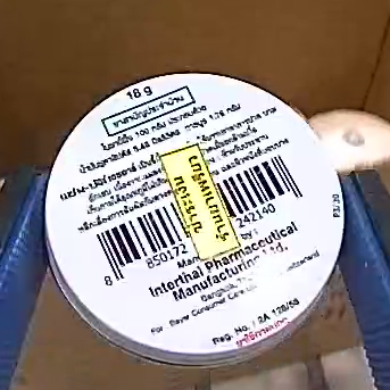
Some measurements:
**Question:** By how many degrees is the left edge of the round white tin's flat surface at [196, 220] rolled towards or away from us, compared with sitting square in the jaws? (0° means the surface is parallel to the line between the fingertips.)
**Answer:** 3 deg towards

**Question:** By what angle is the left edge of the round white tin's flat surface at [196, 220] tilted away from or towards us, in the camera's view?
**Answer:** 4 deg towards

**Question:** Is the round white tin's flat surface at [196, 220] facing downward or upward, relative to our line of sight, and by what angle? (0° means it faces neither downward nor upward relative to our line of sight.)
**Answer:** 16 deg up

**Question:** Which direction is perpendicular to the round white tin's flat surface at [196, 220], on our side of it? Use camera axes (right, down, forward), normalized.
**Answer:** x=0.07, y=-0.31, z=-0.95

